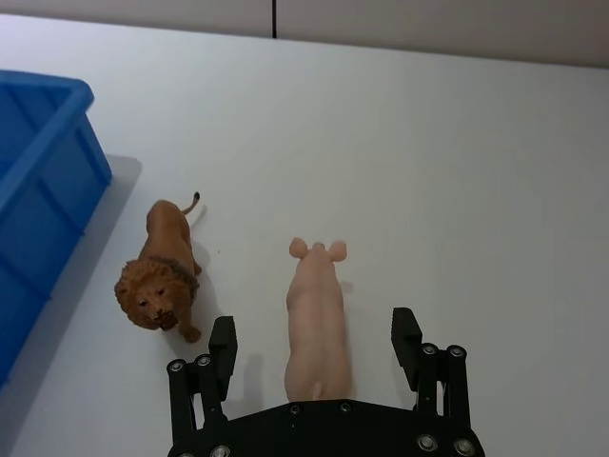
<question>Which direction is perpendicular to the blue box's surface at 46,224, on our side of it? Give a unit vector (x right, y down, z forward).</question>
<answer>[0.99, 0.12, 0.06]</answer>
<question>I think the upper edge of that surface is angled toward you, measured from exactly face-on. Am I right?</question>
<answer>yes</answer>
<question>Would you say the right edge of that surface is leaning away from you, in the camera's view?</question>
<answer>yes</answer>
